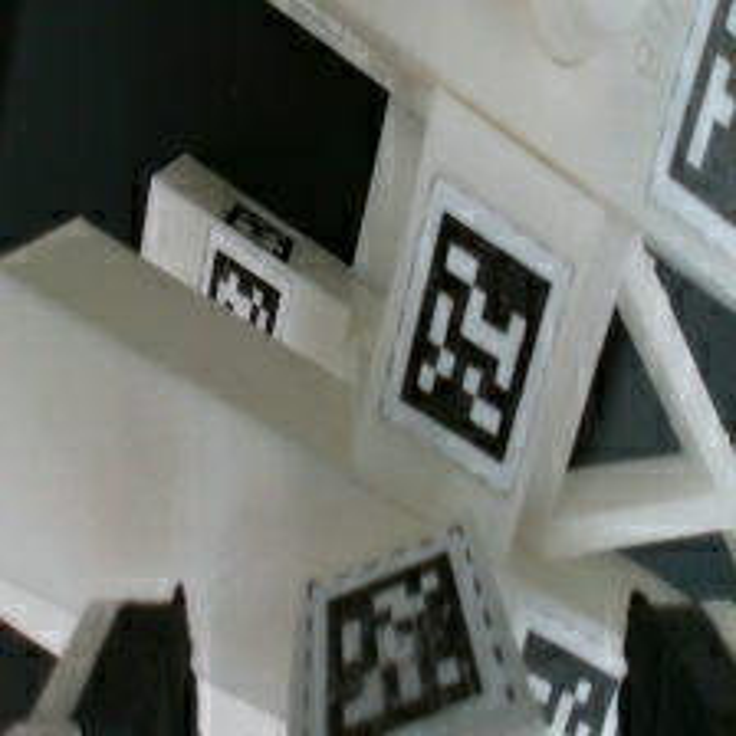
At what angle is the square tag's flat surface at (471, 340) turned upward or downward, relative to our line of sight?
downward by 15°
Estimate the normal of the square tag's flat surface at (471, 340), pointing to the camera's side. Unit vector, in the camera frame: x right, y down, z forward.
x=0.03, y=0.29, z=-0.96
